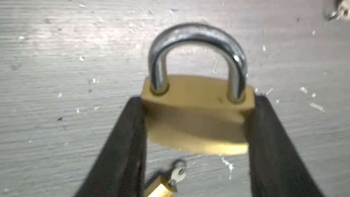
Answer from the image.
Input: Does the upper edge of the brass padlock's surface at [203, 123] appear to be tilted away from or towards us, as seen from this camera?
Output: Towards
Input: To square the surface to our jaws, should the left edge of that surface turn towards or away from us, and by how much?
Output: Turn it towards us by 4°
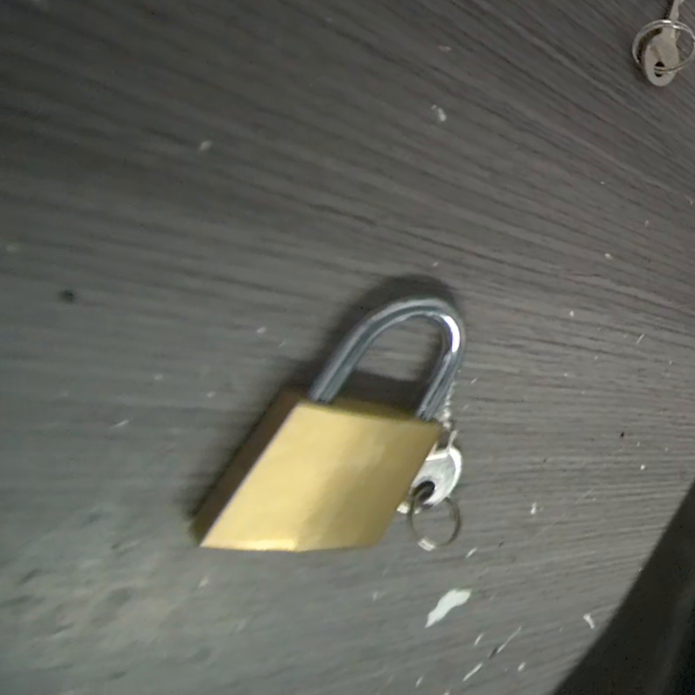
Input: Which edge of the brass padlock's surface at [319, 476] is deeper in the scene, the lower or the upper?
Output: Lower
